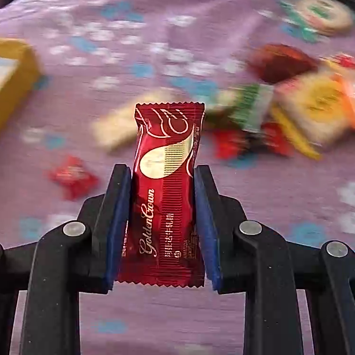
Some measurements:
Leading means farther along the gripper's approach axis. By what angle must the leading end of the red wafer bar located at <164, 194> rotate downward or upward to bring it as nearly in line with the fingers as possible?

Turn it 39° downward

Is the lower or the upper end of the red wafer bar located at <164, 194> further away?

The upper end

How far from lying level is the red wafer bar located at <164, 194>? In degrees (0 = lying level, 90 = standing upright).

7°

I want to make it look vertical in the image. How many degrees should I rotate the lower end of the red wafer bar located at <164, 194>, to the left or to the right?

Turn it 3° to the right

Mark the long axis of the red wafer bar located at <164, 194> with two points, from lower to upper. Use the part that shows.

<158, 286> and <169, 101>

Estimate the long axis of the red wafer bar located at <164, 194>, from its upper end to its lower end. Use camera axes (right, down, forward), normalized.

[-0.03, 0.93, -0.36]

